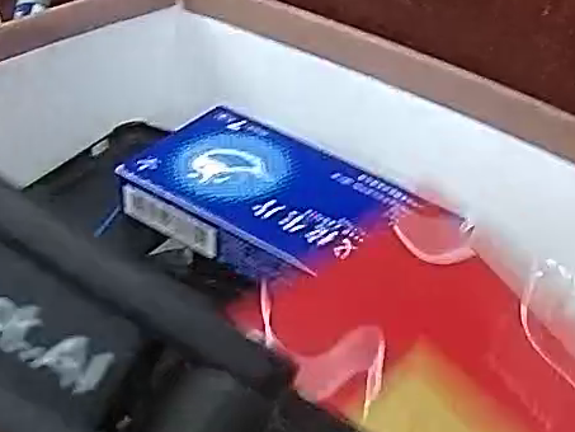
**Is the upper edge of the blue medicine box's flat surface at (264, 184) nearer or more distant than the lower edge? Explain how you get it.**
Normal (right, down, forward): [0.04, -0.79, -0.61]
Result: More distant.

